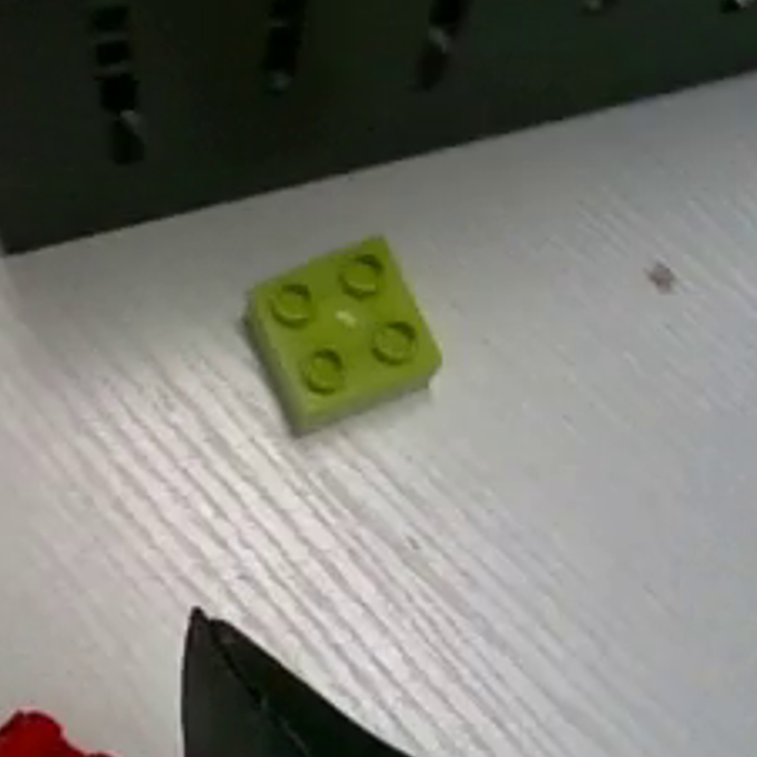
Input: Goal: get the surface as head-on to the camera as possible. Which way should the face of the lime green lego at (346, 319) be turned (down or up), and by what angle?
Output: Turn it down by 18 deg.
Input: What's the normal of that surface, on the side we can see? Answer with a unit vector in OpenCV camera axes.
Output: [0.14, -0.26, -0.96]
